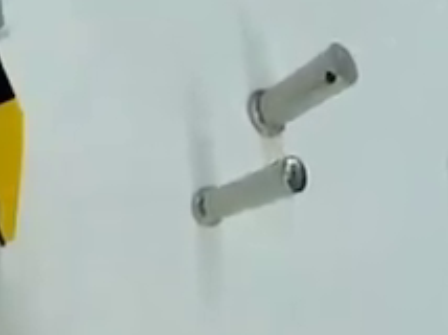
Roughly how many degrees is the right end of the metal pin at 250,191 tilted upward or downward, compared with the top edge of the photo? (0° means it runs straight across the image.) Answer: Upward by 20 degrees.
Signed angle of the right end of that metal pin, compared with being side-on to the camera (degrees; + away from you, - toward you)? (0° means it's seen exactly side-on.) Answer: -51
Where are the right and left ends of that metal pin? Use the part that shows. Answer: 306,170 and 193,210
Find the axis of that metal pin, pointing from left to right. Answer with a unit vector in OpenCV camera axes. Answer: [0.56, -0.24, -0.79]
